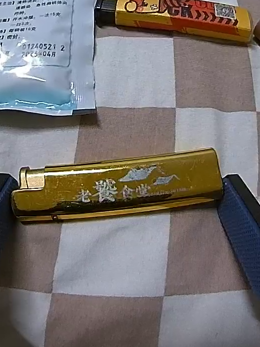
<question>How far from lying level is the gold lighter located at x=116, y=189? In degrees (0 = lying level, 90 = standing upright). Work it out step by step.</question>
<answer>Ends: right x=220, y=172; left x=11, y=199
Axis, left to right (right, down, forward): x=0.99, y=-0.14, z=0.04
Up: x=0.02, y=-0.28, z=-0.96
Result: 1 degree</answer>
